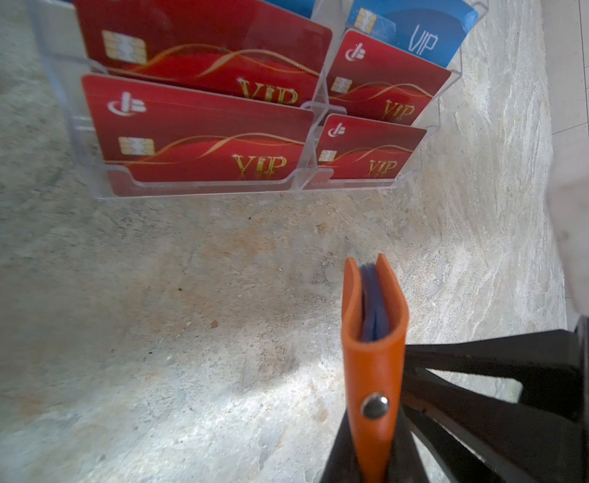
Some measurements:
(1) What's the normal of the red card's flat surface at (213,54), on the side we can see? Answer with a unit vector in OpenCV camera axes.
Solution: [0.36, 0.80, -0.48]
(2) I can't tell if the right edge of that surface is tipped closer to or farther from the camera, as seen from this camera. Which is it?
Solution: farther from the camera
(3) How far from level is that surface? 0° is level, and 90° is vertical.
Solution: 59 deg
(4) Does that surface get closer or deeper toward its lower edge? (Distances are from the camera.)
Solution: deeper
